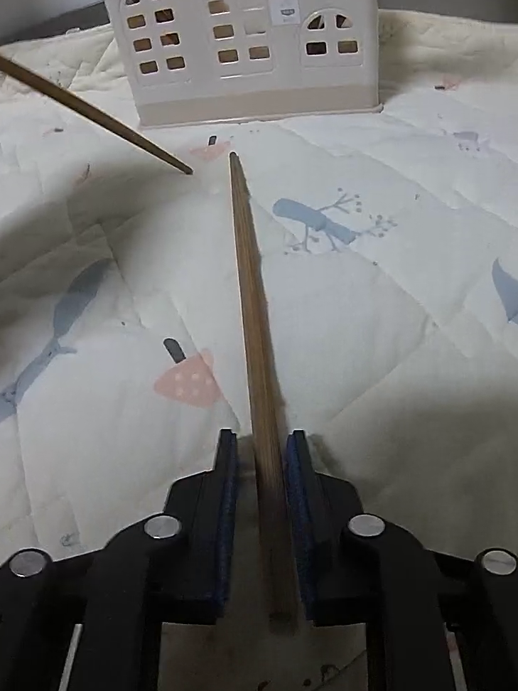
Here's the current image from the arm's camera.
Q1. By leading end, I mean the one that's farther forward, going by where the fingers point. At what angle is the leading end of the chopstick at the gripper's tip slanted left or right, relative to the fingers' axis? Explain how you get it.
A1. Ends: upper (236,151); lower (285,627)
Axis, lower to upper (right, down, forward): (-0.08, -0.76, 0.65)
Fingers: (-0.01, -0.28, 0.96)
Result: Left by 5°

